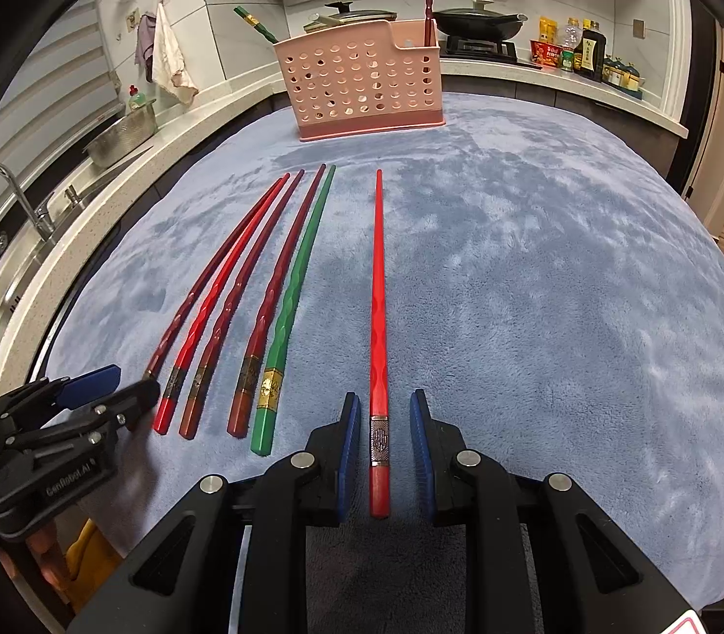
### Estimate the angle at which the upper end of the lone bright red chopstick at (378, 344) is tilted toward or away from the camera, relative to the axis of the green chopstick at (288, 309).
1° away from the camera

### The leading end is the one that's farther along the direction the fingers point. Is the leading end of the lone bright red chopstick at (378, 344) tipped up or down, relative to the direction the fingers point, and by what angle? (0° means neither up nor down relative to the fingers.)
40° up

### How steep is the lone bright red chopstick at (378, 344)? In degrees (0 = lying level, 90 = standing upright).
1°

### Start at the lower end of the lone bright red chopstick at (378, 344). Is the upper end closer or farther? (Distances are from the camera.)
farther

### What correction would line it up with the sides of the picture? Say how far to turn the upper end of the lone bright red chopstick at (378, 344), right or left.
0°

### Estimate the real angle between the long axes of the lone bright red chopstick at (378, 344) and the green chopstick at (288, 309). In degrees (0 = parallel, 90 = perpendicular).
2°

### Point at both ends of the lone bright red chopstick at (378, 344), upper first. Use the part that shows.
(379, 169) and (380, 518)

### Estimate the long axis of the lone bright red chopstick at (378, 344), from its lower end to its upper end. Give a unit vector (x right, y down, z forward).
[0.03, -0.80, 0.60]

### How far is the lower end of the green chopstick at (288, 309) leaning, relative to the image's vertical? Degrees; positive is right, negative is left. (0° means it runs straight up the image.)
-14

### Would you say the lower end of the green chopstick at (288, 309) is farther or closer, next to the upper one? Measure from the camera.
closer

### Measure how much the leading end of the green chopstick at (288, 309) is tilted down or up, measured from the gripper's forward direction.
41° up

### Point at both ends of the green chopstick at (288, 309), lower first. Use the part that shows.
(259, 456) and (333, 166)

